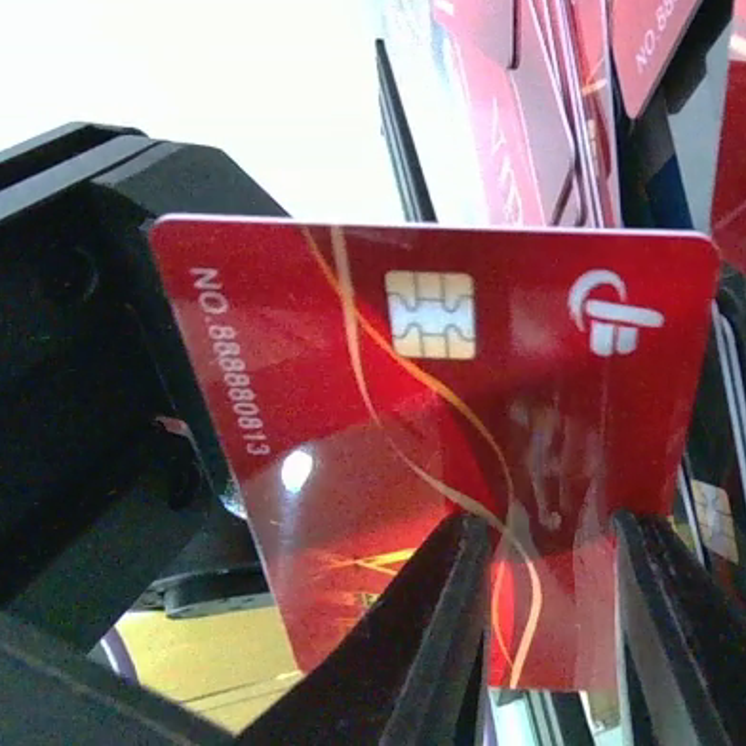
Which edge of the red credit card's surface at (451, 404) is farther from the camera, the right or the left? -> left
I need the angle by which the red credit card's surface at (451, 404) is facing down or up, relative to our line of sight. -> 42° down
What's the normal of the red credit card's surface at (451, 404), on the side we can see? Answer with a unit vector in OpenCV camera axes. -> x=-0.27, y=0.63, z=-0.73
